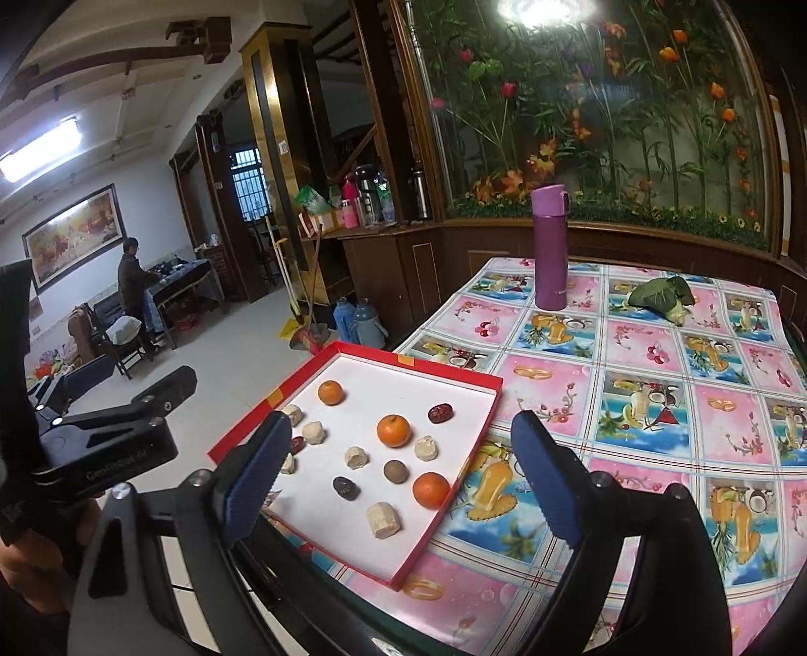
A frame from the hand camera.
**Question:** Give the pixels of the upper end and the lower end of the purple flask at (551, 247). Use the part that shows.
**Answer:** (547, 184) and (550, 310)

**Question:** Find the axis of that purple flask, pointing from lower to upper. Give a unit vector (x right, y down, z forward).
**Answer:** (-0.18, -0.86, -0.48)

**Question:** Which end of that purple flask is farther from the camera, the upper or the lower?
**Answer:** Lower.

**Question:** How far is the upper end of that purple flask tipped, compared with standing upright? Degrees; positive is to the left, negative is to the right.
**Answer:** -1

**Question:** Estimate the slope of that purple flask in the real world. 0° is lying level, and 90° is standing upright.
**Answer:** 89 deg.

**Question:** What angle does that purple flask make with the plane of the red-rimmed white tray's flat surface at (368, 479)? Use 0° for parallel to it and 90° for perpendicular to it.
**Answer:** 87 deg.

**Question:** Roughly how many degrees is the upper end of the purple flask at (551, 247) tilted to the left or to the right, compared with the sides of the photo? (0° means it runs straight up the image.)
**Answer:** Left by 1 deg.

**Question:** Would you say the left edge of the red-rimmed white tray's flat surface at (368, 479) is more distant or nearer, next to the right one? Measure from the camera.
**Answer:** More distant.

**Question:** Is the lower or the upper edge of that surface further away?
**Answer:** Upper.

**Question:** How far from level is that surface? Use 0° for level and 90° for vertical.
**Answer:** 4 deg.

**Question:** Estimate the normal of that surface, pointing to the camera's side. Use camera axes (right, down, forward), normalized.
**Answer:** (-0.13, -0.86, -0.49)

